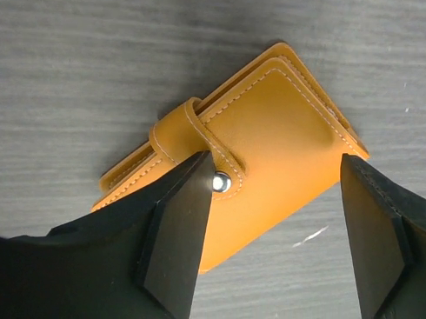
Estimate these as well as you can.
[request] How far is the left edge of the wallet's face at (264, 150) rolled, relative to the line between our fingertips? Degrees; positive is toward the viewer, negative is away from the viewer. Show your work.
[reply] Normal (right, down, forward): x=0.06, y=0.56, z=-0.83
Line between the fingertips: x=0.99, y=0.01, z=-0.17
Result: 12
